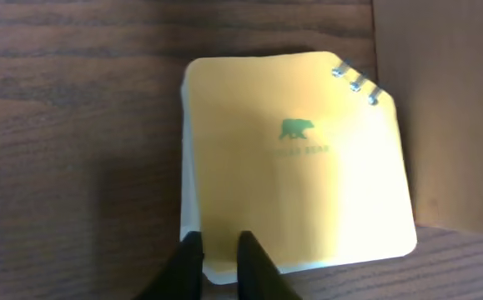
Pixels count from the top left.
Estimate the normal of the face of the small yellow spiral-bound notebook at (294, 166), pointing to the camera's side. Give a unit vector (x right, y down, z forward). [0.16, -0.16, -0.97]
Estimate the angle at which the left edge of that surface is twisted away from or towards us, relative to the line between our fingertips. 4 deg towards us
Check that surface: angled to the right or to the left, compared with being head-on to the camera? to the right
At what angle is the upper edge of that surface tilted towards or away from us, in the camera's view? 6 deg away from us
